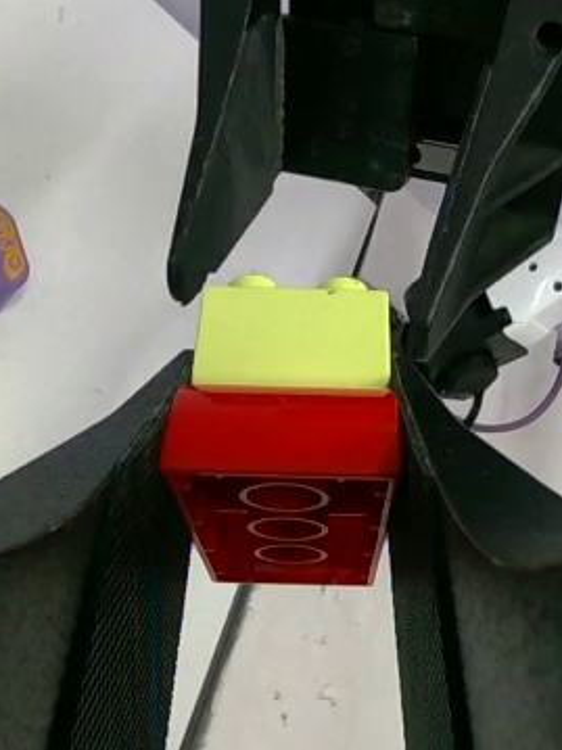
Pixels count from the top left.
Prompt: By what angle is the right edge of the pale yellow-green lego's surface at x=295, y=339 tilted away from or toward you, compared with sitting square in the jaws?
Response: 1 degree away

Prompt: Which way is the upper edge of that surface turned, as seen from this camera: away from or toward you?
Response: Away

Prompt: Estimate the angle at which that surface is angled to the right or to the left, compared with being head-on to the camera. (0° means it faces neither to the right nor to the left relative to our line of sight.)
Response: 1 degree left

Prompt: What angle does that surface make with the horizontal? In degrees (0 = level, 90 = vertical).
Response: 41 degrees

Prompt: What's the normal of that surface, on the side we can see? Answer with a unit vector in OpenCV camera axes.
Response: [-0.04, -0.42, -0.91]

